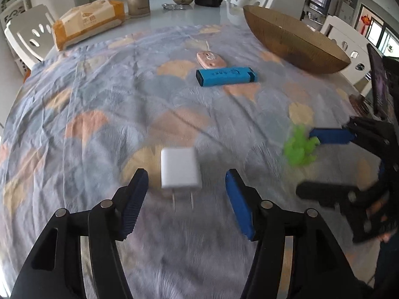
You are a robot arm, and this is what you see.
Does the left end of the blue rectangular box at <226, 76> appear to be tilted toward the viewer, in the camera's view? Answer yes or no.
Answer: Yes
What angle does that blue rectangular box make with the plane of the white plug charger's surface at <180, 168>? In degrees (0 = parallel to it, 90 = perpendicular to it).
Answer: 3°
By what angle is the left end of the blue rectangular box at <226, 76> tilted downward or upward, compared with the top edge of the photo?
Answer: Down by 7°
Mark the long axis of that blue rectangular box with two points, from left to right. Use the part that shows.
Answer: <196, 80> and <256, 73>
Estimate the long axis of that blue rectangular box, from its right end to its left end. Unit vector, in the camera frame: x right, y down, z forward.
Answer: x=-0.94, y=0.24, z=-0.22
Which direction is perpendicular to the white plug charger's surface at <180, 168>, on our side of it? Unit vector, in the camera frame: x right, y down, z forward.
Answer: x=0.10, y=-0.54, z=-0.84
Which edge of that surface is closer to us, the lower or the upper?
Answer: Lower
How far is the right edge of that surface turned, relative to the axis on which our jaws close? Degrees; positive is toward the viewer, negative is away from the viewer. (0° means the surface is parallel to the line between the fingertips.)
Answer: -1
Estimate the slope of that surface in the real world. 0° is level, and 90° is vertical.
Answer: 3°
